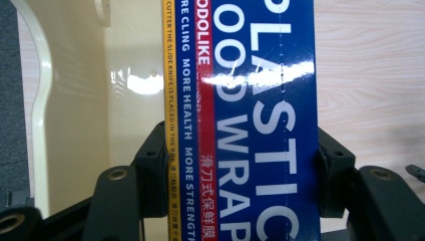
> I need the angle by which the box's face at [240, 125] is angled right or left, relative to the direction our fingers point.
Right by 4 degrees.
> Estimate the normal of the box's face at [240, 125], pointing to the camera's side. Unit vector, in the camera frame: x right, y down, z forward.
(0.06, -0.01, -1.00)
